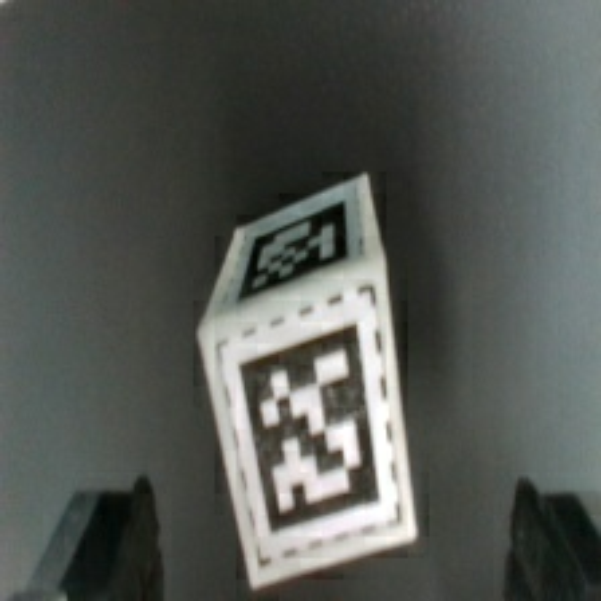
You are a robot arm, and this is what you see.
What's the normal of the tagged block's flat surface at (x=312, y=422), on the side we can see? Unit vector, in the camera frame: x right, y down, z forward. x=-0.06, y=0.37, z=-0.93
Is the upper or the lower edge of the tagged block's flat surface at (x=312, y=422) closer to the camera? The upper edge.
